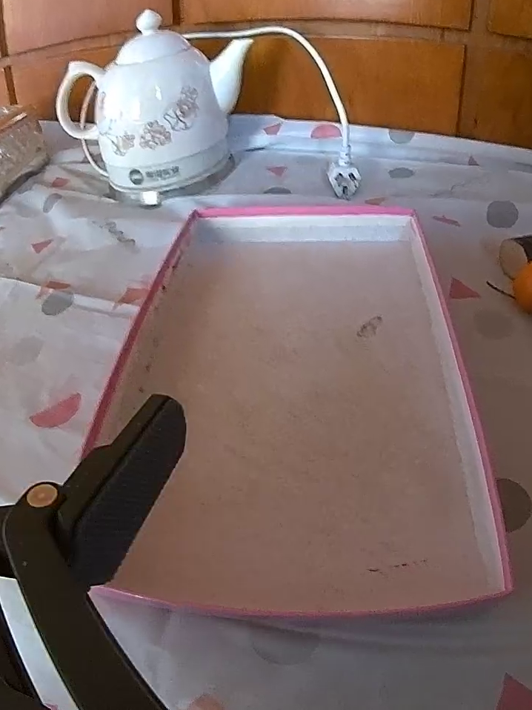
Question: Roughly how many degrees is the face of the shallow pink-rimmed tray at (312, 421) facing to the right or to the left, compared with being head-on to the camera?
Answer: 4° left.

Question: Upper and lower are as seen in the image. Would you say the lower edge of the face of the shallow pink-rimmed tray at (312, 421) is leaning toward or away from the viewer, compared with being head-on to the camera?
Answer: Toward.

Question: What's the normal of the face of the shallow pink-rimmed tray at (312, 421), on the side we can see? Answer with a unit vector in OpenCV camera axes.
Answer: (-0.11, -0.68, -0.72)

